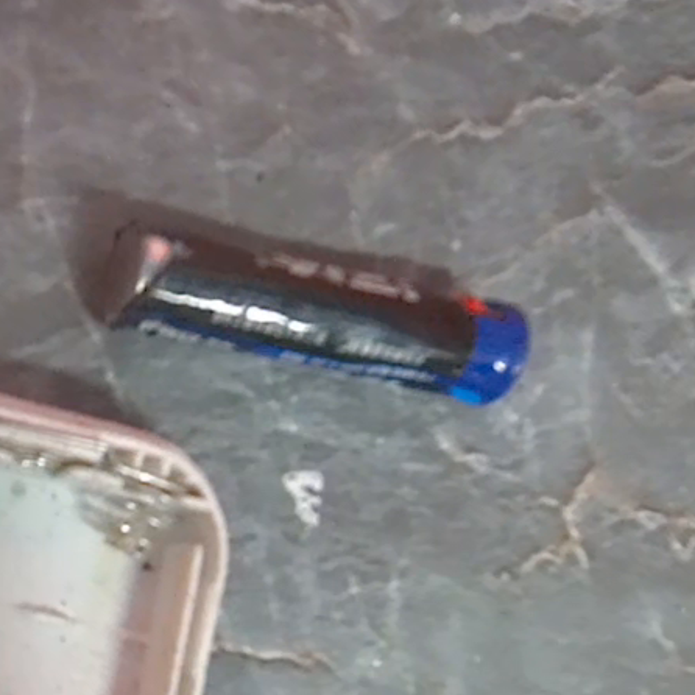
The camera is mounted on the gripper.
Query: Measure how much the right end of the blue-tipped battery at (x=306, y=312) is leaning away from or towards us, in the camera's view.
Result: 30° away from us.
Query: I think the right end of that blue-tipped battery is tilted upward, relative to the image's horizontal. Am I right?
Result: No.
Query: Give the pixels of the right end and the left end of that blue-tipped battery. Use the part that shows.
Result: (x=524, y=363) and (x=110, y=266)
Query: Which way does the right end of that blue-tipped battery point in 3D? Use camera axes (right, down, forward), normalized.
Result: x=0.83, y=0.22, z=0.51
